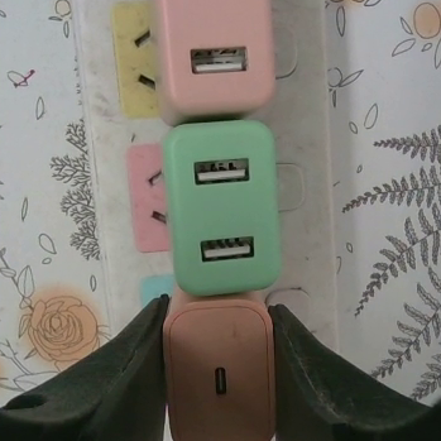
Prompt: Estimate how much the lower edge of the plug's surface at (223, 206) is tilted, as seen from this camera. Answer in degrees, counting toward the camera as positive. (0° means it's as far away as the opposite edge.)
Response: -6

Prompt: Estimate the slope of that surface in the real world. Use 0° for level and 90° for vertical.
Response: 2 deg.

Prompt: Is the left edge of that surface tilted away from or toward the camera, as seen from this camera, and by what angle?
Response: Toward by 5 deg.

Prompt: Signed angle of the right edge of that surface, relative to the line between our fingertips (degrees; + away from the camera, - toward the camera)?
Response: 5

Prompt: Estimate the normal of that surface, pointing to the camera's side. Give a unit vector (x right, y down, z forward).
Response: [0.08, 0.14, -0.99]

